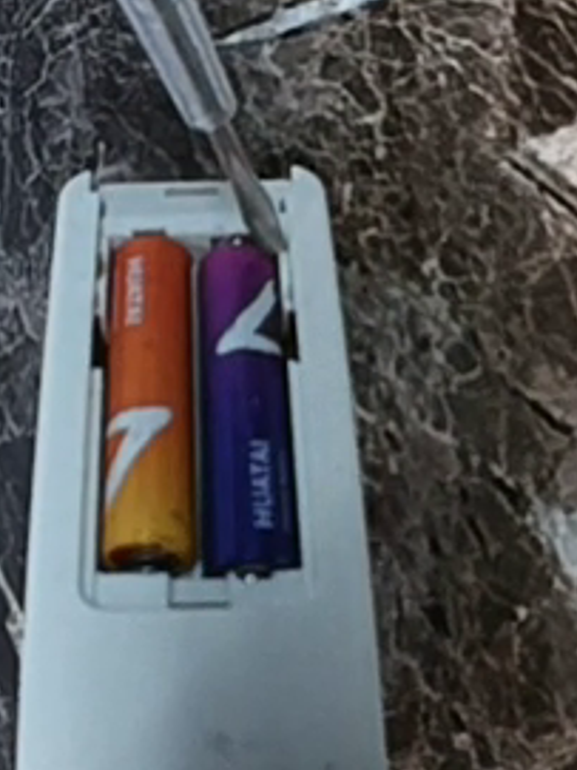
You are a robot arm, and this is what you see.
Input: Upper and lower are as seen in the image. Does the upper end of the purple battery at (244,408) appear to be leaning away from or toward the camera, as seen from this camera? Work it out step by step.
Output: Ends: upper (232,242); lower (254,575)
Axis, lower to upper (right, down, forward): x=-0.08, y=-0.84, z=0.53
Result: Away from the camera.
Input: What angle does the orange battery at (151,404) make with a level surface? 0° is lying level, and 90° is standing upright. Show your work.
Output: Ends: upper (154,237); lower (148,572)
Axis, lower to upper (right, down, forward): x=-0.06, y=-0.84, z=0.54
Up: x=-0.48, y=0.00, z=-0.87
Result: 26 deg.
